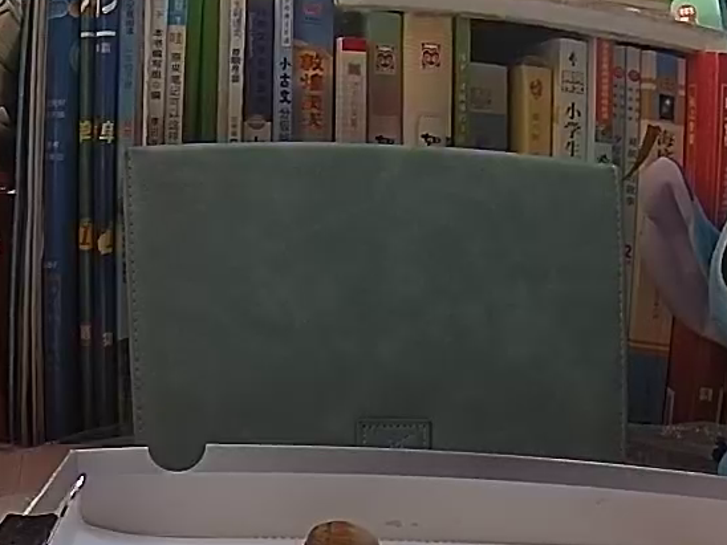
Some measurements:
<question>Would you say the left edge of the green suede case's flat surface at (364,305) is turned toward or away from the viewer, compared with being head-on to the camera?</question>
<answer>toward</answer>
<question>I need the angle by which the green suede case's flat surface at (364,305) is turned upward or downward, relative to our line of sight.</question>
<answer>7° up</answer>
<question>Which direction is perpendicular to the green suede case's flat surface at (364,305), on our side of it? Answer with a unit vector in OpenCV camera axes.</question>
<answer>[0.17, -0.15, -0.97]</answer>
